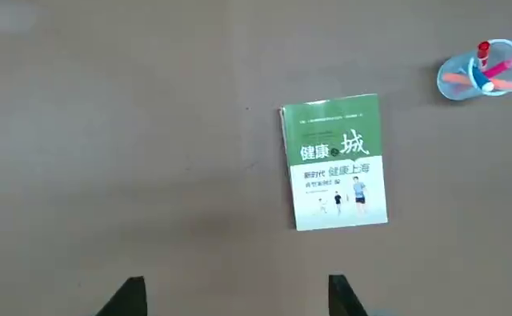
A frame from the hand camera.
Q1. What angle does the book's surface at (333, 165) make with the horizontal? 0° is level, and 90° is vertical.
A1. 1 degree

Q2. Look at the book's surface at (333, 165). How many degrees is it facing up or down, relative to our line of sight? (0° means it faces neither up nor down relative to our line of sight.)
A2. down by 7 degrees

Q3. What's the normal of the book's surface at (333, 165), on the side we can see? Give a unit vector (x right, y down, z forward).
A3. (-0.05, 0.09, -0.99)

